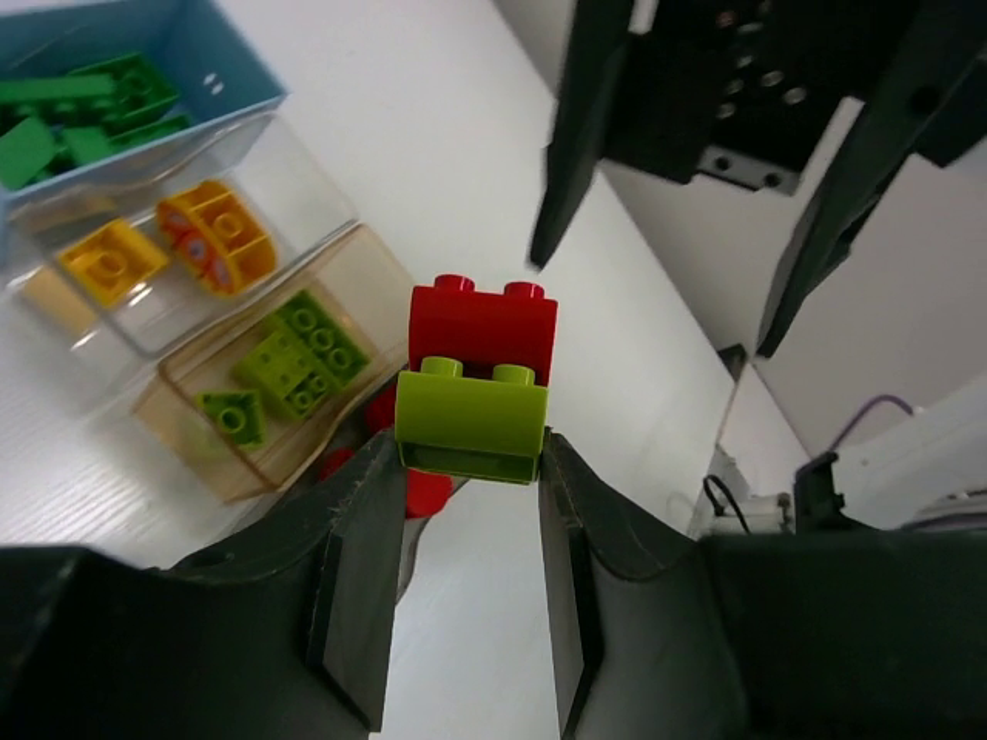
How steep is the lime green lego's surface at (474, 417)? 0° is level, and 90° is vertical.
54 degrees

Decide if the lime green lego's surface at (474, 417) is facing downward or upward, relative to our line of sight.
downward

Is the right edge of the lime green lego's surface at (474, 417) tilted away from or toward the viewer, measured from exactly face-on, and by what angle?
6 degrees toward the viewer

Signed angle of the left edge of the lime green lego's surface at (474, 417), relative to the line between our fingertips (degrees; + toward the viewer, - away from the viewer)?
-4

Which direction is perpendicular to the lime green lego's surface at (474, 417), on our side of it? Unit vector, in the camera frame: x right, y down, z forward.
[-0.08, 0.09, -0.99]

